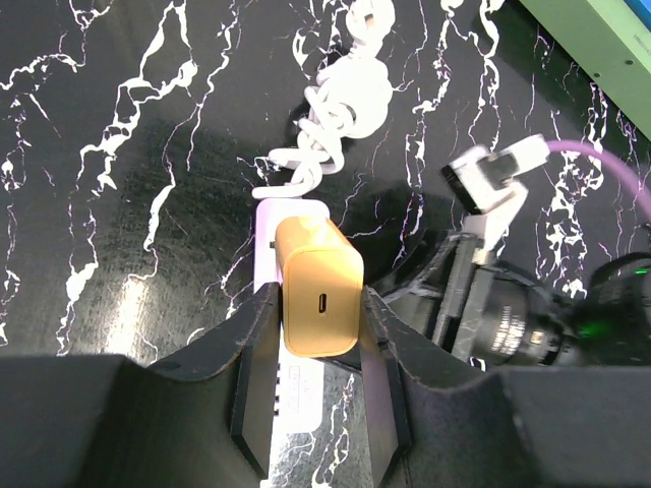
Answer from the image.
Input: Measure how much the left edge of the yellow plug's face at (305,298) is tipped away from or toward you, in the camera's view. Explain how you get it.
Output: Normal (right, down, forward): [0.17, 0.23, -0.96]
Result: Toward me by 8 degrees
